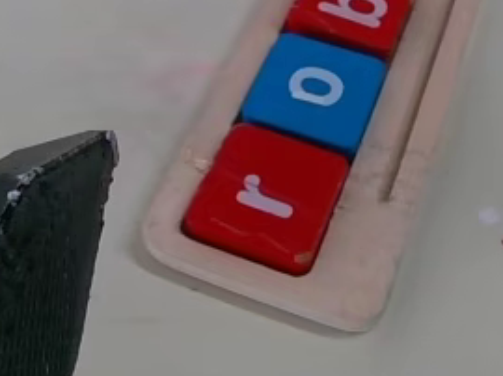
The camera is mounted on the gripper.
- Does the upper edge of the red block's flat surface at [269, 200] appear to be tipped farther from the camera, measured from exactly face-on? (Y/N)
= Y
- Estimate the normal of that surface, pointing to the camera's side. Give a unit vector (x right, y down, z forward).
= x=-0.01, y=-0.50, z=-0.87
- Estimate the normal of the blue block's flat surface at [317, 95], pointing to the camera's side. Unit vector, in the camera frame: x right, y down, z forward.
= x=0.00, y=-0.50, z=-0.87
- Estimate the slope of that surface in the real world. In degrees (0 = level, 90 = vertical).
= 1 degree
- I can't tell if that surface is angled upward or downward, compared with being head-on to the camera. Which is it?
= up
